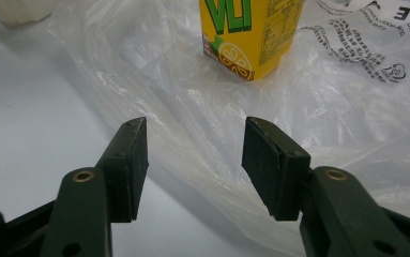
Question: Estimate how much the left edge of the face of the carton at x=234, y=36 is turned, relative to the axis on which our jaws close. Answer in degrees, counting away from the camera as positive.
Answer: 50

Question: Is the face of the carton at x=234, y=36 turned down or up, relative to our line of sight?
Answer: down

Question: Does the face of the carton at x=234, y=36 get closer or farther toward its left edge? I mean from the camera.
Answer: farther

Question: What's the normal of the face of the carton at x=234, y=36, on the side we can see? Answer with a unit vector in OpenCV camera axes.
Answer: x=-0.74, y=0.60, z=-0.31

